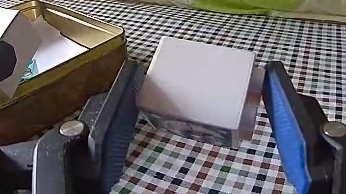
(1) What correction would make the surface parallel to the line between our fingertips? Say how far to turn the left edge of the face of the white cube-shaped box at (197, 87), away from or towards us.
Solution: Turn it towards us by 5 deg.
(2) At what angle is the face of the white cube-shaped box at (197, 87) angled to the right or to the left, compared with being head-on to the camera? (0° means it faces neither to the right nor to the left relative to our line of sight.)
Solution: To the left by 6 deg.
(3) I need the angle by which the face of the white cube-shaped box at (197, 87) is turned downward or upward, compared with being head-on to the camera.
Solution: Upward by 26 deg.
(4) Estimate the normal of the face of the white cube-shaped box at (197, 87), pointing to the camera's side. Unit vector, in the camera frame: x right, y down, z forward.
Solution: [-0.16, -0.41, -0.90]
